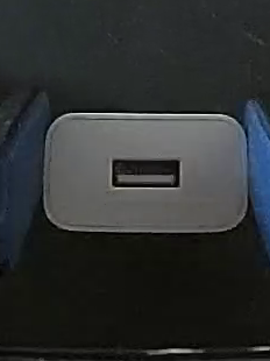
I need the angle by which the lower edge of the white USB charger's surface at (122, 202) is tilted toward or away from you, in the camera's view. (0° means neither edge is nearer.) toward by 1 degree
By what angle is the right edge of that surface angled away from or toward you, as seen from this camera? toward by 2 degrees
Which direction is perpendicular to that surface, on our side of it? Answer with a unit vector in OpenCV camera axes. (-0.02, -0.04, -1.00)
